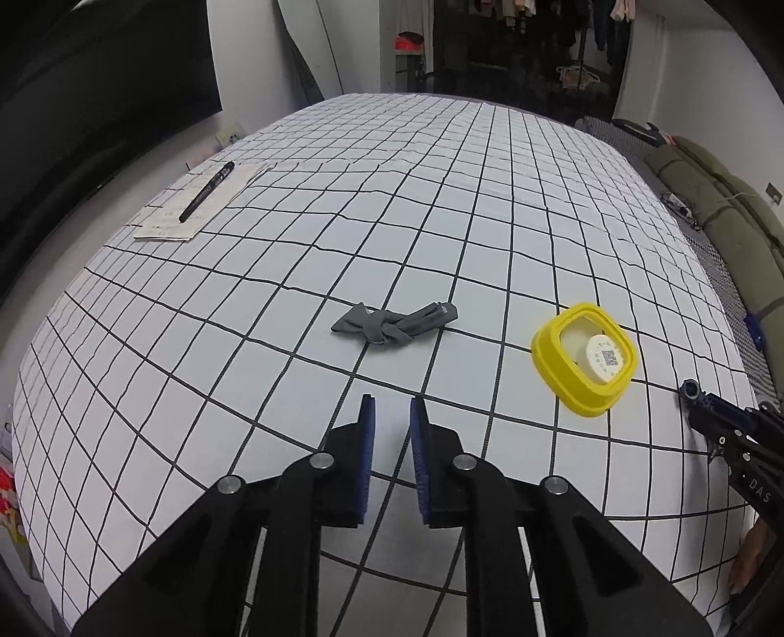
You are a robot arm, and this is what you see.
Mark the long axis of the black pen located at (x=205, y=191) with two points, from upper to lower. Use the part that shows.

(x=233, y=162) and (x=179, y=221)

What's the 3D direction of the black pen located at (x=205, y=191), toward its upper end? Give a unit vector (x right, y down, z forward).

[0.07, -0.80, 0.59]

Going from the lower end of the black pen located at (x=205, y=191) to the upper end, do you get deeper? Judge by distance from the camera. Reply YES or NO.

YES

